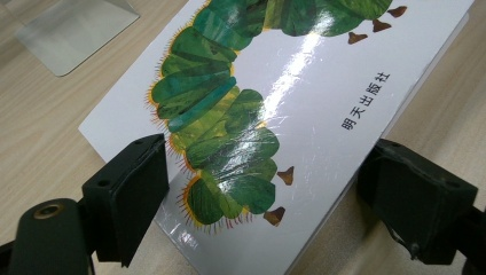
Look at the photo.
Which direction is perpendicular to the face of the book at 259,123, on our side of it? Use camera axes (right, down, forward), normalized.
(-0.31, -0.36, -0.88)
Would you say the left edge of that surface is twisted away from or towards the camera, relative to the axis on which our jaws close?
away
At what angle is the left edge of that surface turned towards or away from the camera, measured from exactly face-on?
16° away
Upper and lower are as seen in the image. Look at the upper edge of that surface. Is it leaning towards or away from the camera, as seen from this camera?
away
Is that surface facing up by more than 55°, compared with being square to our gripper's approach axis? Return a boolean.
false
